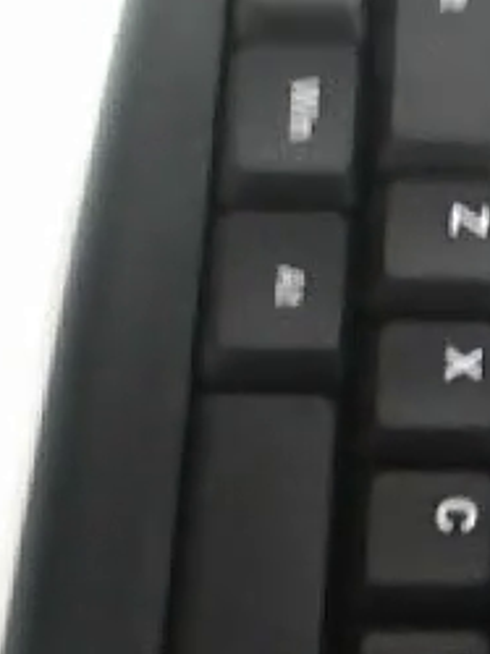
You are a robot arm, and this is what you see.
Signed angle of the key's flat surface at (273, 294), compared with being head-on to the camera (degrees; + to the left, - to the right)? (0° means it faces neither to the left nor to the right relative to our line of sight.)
18
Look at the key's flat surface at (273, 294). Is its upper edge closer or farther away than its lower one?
Farther away
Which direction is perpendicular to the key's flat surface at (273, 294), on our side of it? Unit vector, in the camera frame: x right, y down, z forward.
(-0.29, -0.40, -0.87)
